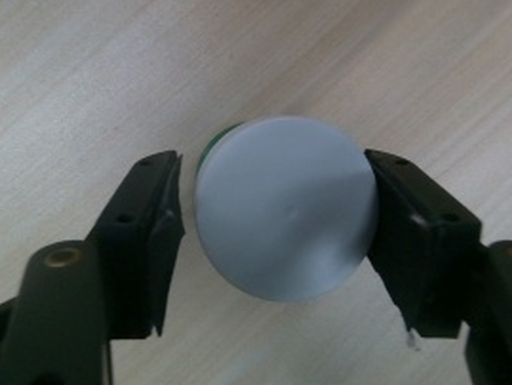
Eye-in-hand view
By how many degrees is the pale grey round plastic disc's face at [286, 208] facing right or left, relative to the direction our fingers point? right by 3 degrees
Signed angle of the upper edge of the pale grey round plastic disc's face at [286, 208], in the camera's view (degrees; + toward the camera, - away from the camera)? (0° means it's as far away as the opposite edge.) 9
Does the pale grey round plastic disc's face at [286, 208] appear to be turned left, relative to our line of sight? no
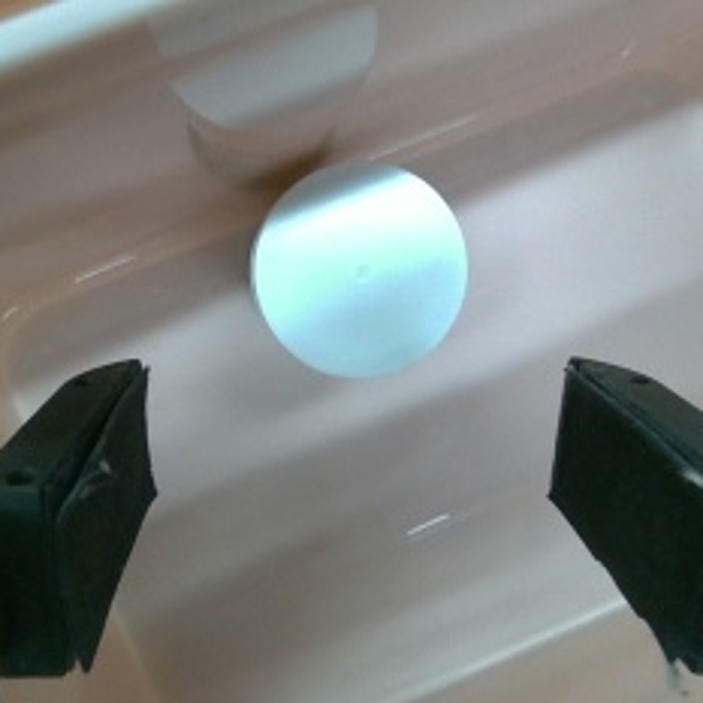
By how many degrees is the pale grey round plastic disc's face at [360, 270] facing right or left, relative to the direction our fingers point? right by 7 degrees
